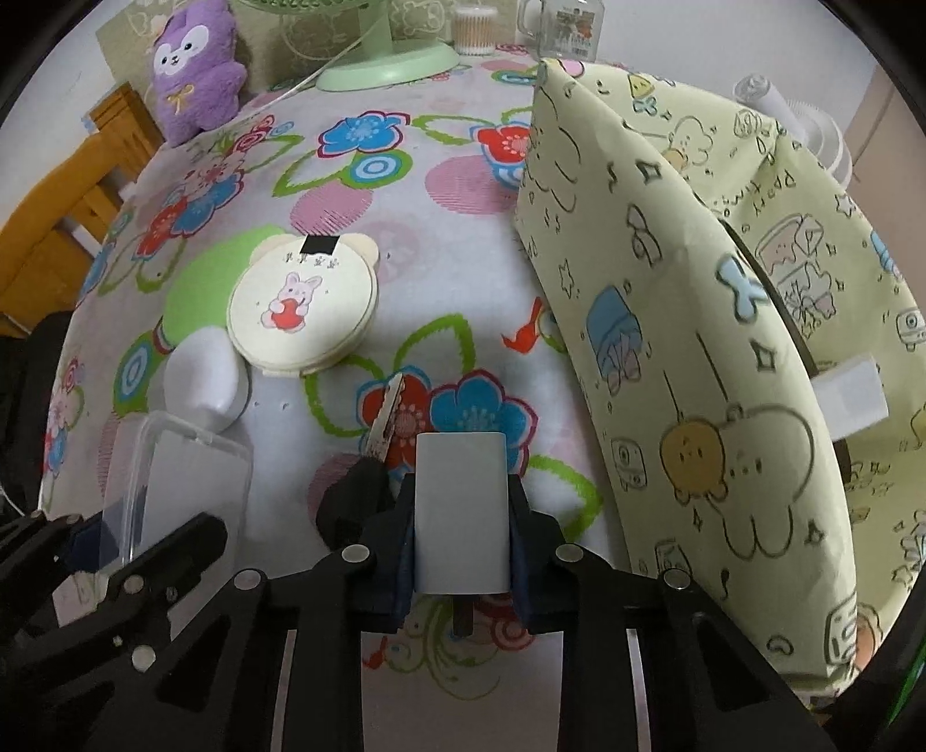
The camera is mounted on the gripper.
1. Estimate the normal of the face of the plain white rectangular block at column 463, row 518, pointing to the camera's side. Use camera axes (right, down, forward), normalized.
x=-0.04, y=-0.44, z=-0.90
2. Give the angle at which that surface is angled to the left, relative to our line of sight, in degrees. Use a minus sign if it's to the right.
2
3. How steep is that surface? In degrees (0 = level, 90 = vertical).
4°
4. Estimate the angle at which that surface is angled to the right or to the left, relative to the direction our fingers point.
Left by 4°
